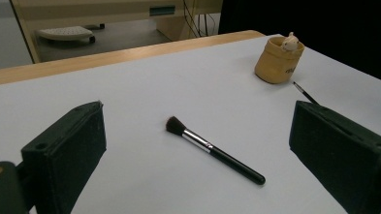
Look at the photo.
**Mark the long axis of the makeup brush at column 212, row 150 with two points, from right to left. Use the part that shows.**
column 264, row 183 and column 167, row 121

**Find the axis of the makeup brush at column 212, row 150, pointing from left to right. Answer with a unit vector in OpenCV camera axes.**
(0.81, 0.46, -0.36)

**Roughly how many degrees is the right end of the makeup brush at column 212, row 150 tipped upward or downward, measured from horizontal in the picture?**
32° downward

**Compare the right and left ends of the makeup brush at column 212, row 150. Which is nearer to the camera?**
the right end

